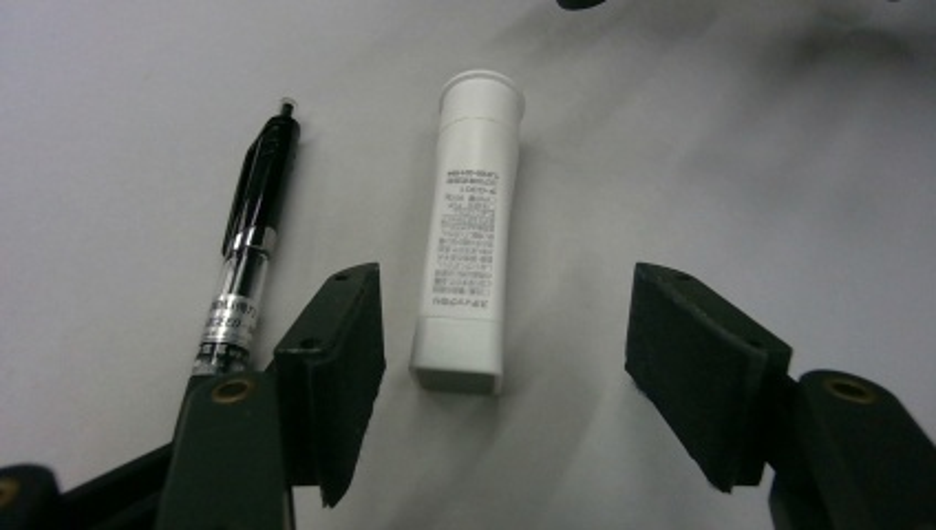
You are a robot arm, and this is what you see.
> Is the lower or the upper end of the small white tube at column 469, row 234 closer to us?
Lower.
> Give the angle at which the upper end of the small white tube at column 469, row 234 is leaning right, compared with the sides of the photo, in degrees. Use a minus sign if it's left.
6
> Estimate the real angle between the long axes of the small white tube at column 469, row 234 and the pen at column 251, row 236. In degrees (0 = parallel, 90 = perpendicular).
8 degrees.
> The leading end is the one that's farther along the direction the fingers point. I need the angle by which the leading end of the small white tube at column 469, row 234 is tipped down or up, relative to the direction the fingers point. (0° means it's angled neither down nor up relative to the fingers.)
Up by 44 degrees.
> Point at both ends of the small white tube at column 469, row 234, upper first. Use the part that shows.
column 487, row 71 and column 452, row 391
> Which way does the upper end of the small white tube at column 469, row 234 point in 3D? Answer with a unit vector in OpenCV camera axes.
[0.10, -0.88, 0.47]
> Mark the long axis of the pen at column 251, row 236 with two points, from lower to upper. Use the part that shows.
column 218, row 377 and column 284, row 98
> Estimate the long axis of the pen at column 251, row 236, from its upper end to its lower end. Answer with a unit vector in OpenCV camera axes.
[0.04, 0.85, -0.52]
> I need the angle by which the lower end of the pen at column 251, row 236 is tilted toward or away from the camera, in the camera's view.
Toward by 35 degrees.
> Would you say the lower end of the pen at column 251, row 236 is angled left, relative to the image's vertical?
Yes.
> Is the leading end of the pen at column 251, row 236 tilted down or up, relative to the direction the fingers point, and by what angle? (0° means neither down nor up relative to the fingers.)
Up by 41 degrees.
